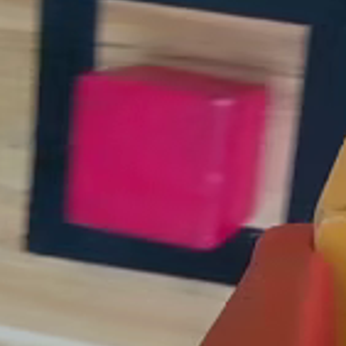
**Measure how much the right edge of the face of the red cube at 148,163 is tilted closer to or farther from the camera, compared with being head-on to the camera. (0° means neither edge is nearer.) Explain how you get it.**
Normal (right, down, forward): [-0.41, 0.21, -0.89]
Result: 26 degrees closer to the camera

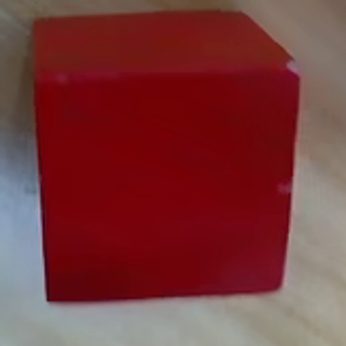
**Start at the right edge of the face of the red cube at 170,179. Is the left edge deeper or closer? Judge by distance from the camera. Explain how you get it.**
Normal (right, down, forward): [0.14, 0.39, -0.91]
Result: Closer

